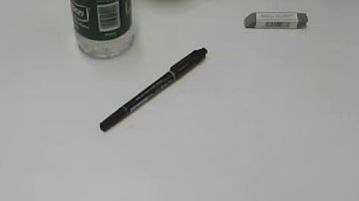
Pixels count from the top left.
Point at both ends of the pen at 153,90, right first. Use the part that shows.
206,49 and 101,129
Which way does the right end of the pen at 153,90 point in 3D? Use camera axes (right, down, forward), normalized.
[0.69, -0.54, 0.49]
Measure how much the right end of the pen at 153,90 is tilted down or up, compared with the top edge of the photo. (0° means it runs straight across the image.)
37° up.
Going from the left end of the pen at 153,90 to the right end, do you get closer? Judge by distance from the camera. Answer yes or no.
No.
